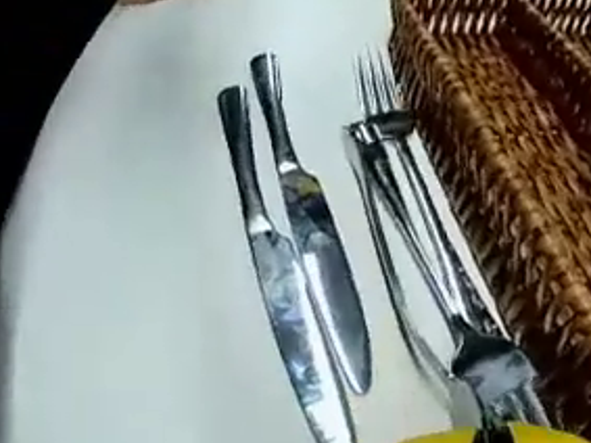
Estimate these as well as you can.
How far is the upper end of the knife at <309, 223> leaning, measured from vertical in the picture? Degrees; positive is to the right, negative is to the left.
-19
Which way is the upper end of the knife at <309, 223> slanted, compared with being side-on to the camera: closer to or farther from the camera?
farther
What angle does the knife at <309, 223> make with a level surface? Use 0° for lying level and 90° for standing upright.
0°
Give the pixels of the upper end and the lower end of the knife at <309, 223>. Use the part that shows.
<261, 54> and <376, 387>
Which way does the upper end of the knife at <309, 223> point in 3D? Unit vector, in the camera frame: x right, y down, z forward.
(-0.24, -0.73, 0.64)
